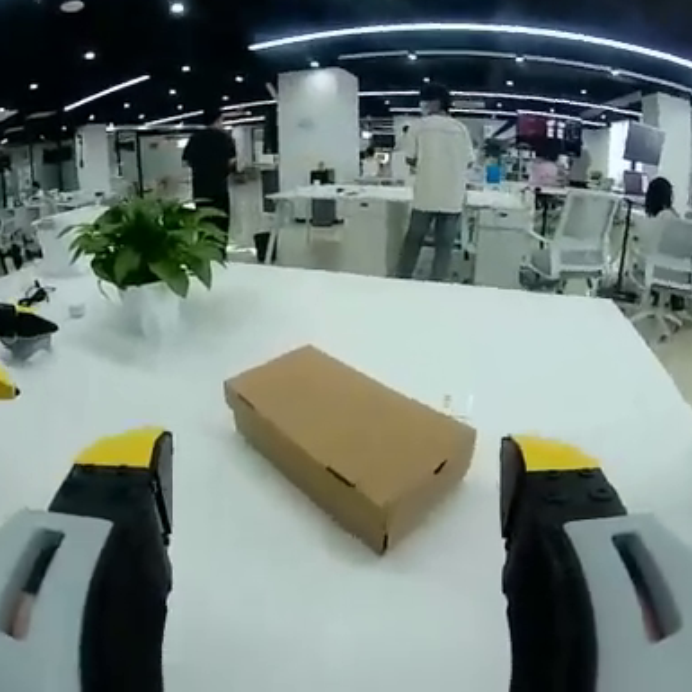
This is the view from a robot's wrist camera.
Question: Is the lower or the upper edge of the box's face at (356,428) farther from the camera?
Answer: the upper edge

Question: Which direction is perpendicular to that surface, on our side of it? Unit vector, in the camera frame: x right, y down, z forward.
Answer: [-0.01, -0.88, -0.48]

